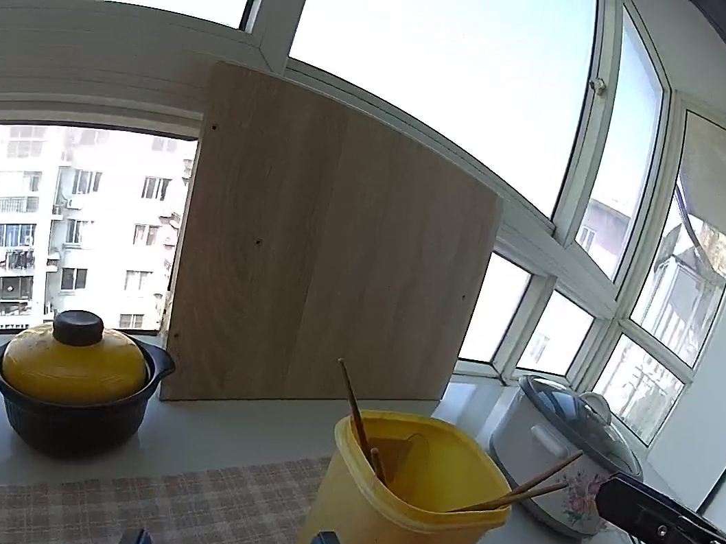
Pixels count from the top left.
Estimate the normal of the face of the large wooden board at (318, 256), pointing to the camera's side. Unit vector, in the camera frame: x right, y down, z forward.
[0.63, 0.23, -0.74]

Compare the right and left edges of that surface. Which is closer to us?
the left edge

